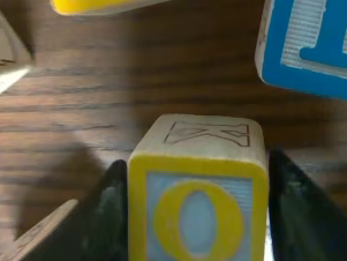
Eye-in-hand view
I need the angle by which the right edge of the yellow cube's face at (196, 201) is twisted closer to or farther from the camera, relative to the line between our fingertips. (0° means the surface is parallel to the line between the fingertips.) 5° closer
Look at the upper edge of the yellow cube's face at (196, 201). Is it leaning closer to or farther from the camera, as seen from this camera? Closer
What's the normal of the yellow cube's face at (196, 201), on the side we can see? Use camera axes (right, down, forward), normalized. (-0.14, 0.28, -0.95)
